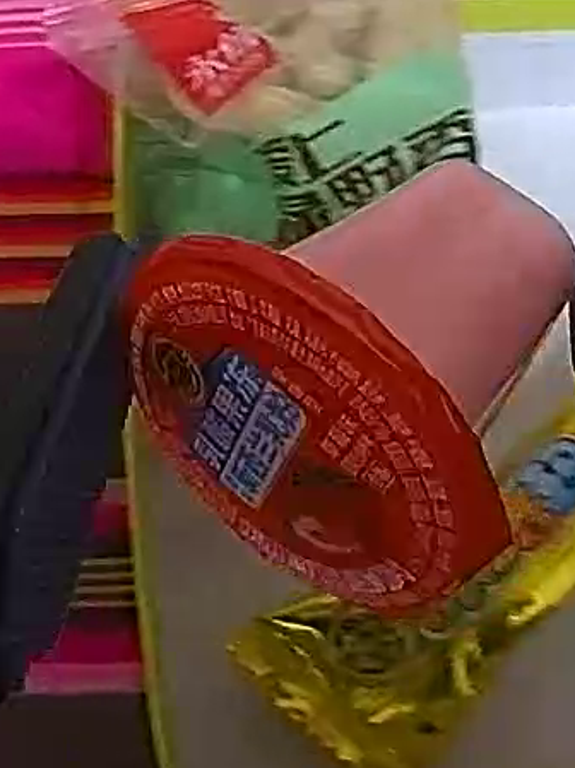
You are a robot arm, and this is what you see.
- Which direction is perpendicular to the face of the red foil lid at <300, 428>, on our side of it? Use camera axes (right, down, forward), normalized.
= [-0.57, 0.53, -0.63]
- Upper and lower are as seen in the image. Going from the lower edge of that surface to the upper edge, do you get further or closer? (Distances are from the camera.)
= closer
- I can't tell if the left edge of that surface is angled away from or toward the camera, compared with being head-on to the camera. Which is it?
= away
